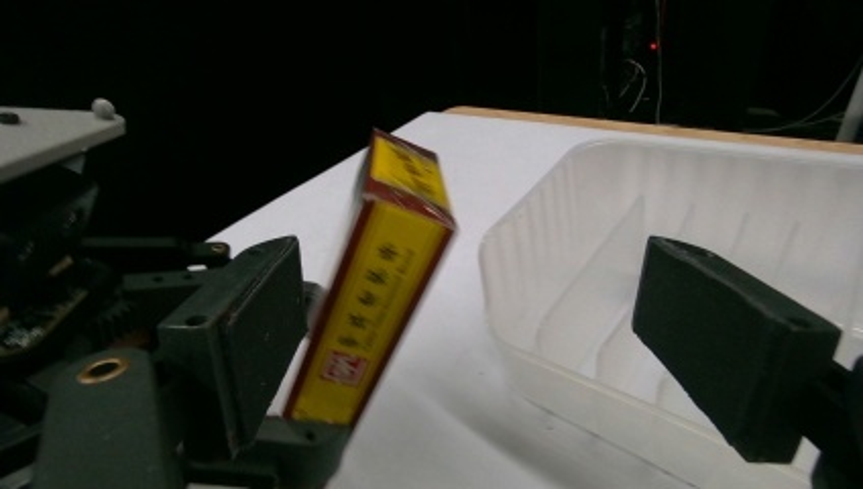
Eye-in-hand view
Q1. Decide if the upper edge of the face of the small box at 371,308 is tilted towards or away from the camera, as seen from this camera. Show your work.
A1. Normal (right, down, forward): [0.11, 0.48, -0.87]
Result: Towards

